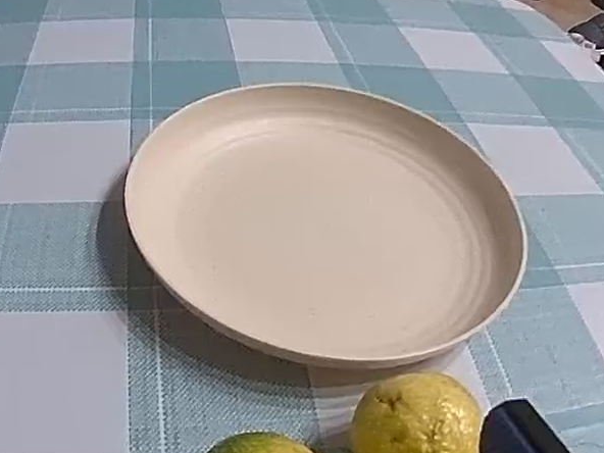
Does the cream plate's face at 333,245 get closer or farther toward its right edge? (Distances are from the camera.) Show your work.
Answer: Normal (right, down, forward): [0.17, -0.69, -0.71]
Result: Farther.
